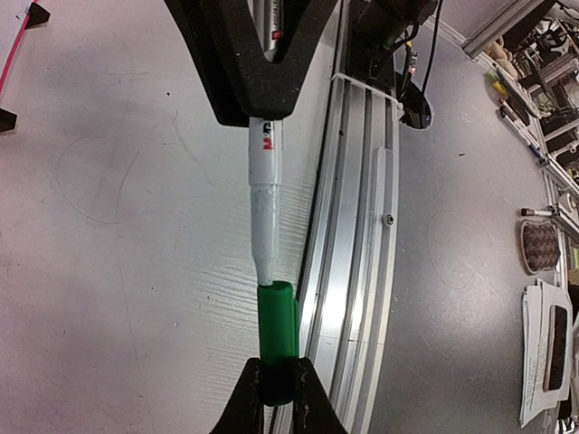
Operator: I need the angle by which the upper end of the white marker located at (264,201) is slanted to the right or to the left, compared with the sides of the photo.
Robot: 0°.
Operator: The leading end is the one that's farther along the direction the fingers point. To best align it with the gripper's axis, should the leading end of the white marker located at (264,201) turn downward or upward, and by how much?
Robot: Turn it downward by 70°.
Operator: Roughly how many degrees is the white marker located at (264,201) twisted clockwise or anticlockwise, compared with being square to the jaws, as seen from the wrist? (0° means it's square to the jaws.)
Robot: 0°.
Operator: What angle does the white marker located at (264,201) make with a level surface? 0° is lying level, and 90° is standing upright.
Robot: 22°.
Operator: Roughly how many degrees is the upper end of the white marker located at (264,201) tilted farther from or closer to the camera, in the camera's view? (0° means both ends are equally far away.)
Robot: Closer to the camera by 4°.
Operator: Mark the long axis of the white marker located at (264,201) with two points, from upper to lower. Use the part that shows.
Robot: (264,117) and (265,285)
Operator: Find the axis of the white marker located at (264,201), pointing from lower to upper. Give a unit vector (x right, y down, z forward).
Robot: [0.00, -0.99, -0.11]
